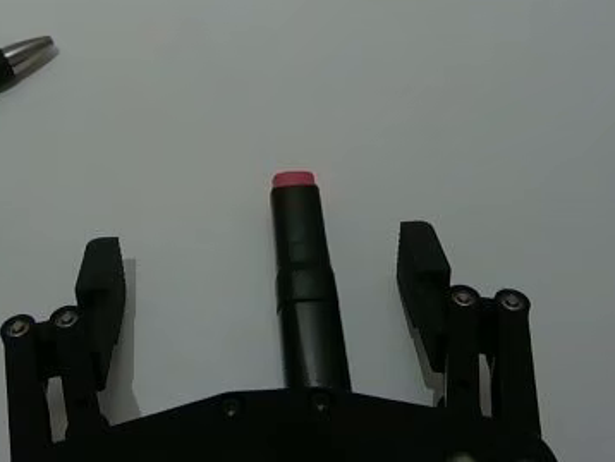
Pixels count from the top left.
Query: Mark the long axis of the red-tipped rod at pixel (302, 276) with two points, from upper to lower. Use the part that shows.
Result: (289, 171) and (317, 392)
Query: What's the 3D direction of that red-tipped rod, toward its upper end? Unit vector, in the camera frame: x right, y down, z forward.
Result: [-0.12, -0.90, 0.41]
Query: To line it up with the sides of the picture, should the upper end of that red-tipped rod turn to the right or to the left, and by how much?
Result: Turn it to the right by 7 degrees
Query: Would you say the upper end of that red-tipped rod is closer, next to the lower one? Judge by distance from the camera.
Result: No
